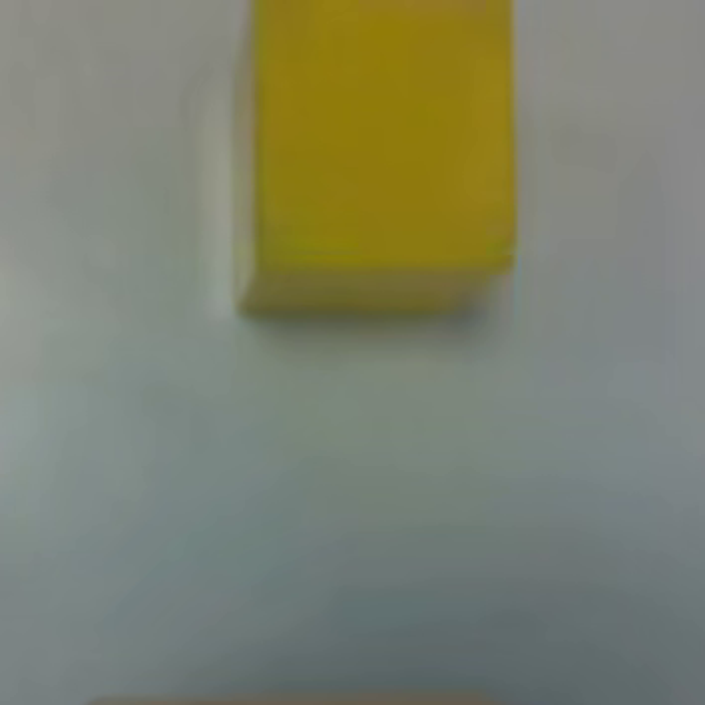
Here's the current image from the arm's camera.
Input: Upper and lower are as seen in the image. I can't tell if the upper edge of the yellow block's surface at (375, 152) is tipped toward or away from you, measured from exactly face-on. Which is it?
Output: away
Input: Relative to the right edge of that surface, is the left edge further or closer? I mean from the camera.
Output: closer
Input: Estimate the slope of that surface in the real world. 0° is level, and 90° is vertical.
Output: 6 degrees
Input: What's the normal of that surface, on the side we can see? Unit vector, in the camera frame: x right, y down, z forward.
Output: (0.19, -0.07, -0.98)
